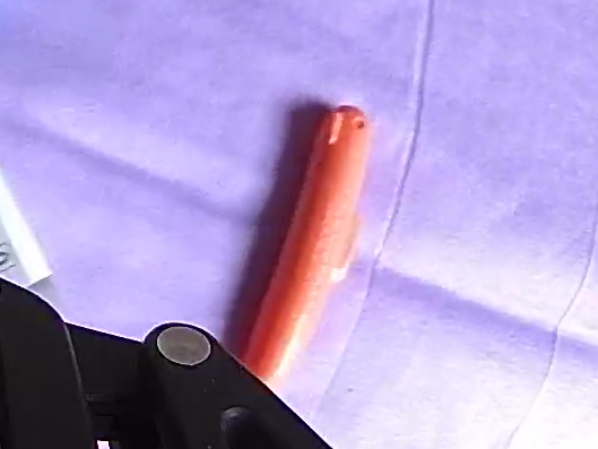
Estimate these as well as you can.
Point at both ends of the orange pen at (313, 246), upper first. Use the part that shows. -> (355, 106) and (257, 381)
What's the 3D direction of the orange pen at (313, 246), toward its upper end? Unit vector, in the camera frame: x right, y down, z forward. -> [0.31, -0.94, 0.13]
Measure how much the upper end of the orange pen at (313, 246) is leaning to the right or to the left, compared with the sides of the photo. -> 20° to the right
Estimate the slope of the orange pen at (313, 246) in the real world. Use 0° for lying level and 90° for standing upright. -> 4°
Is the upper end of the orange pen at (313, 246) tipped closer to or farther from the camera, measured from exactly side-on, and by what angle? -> 7° farther from the camera
